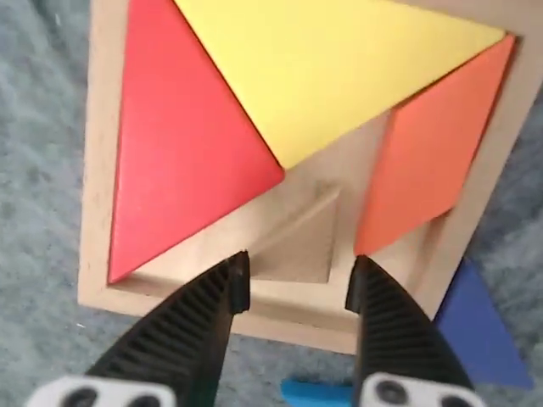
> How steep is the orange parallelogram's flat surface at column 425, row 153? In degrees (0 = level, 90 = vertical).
4 deg
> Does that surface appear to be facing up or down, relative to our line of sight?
Down
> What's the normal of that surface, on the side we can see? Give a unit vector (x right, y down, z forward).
x=0.01, y=0.38, z=-0.93
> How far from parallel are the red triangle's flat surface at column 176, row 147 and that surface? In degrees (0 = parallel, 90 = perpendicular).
3 deg
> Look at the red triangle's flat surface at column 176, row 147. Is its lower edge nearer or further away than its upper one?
Further away
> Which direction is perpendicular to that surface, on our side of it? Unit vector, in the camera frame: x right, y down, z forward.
x=-0.04, y=0.37, z=-0.93
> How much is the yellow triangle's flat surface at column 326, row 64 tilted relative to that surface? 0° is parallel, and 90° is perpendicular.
3 deg
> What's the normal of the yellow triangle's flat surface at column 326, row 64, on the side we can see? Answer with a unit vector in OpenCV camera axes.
x=0.00, y=0.39, z=-0.92
